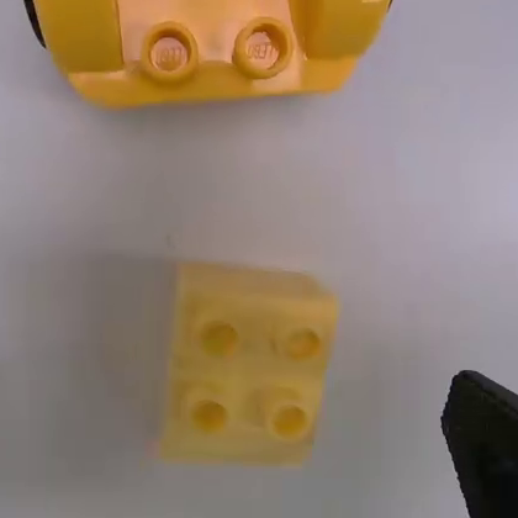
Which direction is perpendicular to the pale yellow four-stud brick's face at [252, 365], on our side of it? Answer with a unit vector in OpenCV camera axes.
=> [0.14, 0.17, -0.97]
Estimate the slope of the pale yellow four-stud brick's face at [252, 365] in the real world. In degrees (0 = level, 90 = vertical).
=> 7 degrees
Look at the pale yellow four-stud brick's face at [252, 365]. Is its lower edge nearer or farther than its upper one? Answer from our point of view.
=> farther
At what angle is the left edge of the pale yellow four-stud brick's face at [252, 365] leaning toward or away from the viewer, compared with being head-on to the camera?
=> toward the viewer by 8 degrees
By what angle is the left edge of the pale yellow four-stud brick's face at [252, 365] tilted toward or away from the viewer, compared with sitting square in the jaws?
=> toward the viewer by 3 degrees
